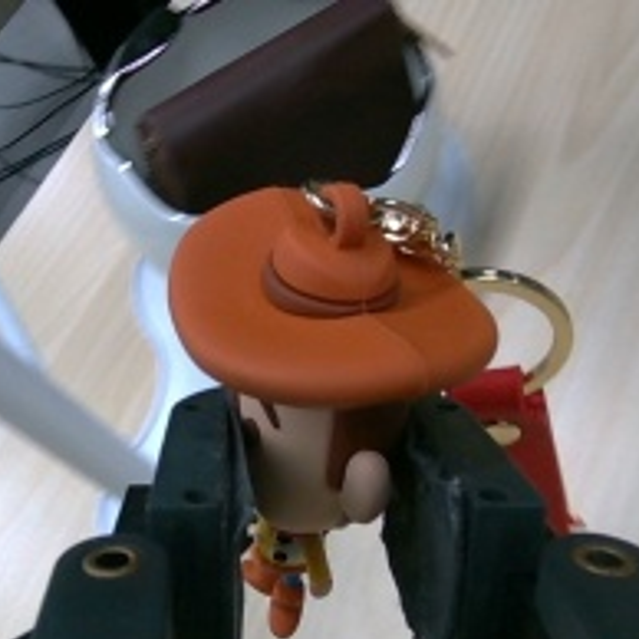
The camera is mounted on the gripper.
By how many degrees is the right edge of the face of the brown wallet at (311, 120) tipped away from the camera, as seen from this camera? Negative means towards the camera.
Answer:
30
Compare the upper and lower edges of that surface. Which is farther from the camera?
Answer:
the lower edge
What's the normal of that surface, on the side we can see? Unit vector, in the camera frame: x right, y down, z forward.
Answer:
x=0.51, y=0.36, z=-0.78
